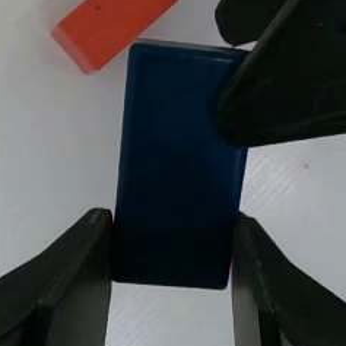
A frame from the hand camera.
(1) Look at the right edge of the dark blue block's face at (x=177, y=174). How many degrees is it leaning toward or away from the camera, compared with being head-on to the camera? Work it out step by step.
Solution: Normal (right, down, forward): (0.00, 0.29, -0.96)
Result: 0°
